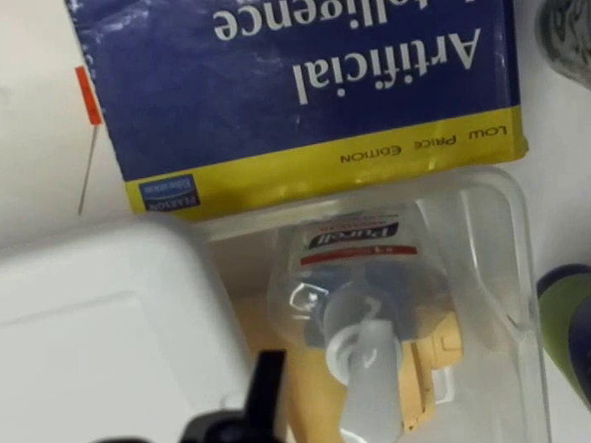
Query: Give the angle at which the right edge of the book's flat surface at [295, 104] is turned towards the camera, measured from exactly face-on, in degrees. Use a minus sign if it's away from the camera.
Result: 3
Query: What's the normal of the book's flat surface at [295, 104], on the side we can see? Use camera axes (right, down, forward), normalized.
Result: x=-0.06, y=0.27, z=-0.96
